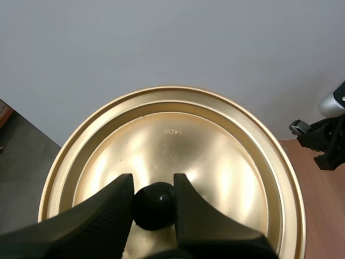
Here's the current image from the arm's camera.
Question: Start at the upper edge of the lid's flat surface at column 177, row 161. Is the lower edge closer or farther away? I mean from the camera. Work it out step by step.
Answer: Normal (right, down, forward): x=-0.13, y=-0.32, z=-0.94
Result: Closer

